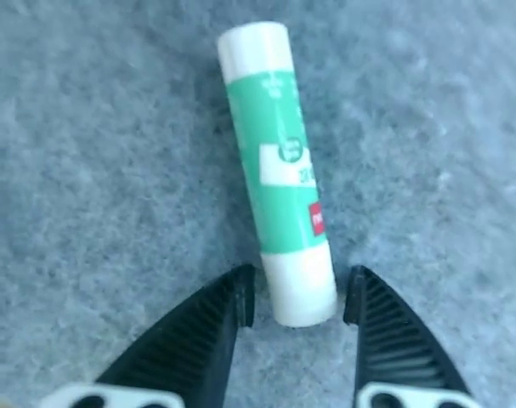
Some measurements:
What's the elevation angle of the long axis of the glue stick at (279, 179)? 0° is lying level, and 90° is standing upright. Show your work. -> Ends: upper (246, 24); lower (310, 325)
Axis, lower to upper (right, down, forward): x=-0.21, y=-0.97, z=-0.09
Up: x=-0.11, y=0.13, z=-0.99
Result: 1°
